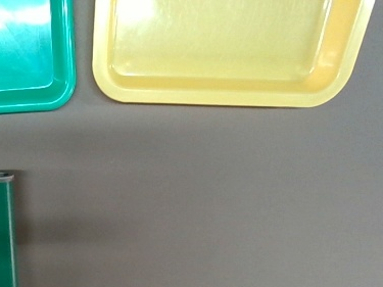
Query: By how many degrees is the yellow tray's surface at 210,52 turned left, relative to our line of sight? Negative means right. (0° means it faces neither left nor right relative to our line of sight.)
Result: -21
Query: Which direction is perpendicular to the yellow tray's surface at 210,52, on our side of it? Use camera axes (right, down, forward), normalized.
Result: x=0.32, y=0.17, z=-0.93
